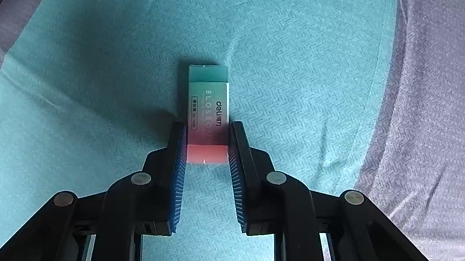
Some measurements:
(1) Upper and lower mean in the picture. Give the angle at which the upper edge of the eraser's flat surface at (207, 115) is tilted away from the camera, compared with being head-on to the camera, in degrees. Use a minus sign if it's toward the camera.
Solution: 4
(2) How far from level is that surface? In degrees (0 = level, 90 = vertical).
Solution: 8°
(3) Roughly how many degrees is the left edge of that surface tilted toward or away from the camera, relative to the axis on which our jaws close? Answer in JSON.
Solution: {"direction": "away", "degrees": 1}
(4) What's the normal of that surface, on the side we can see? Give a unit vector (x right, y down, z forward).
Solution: [0.09, -0.01, -1.00]
